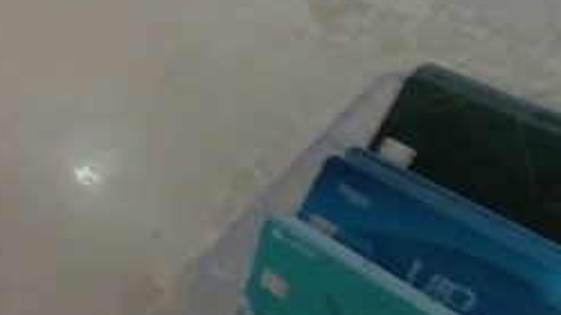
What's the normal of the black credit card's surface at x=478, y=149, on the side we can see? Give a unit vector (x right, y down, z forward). [-0.50, -0.07, -0.86]
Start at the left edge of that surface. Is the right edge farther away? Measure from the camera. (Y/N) N
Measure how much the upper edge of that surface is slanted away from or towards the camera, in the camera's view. 5 degrees away from the camera
